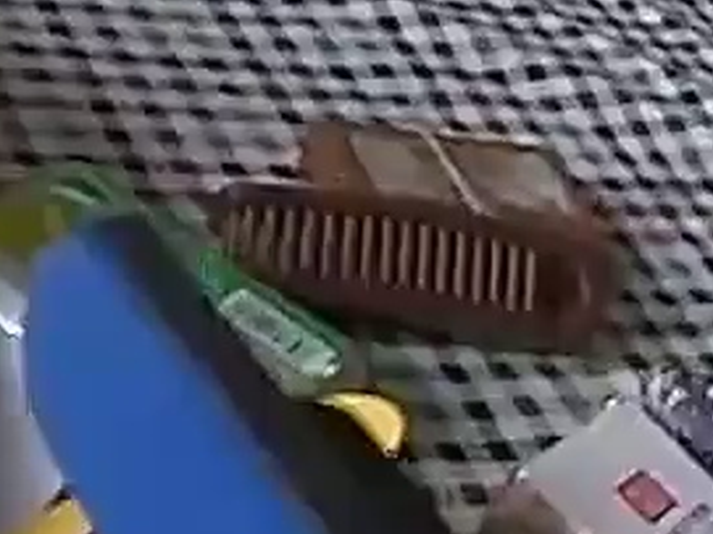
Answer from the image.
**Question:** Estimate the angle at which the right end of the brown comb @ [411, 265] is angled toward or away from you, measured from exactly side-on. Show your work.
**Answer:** Ends: right [614, 304]; left [206, 222]
Axis, left to right (right, down, forward): x=0.90, y=0.21, z=0.38
Result: Away by 25°

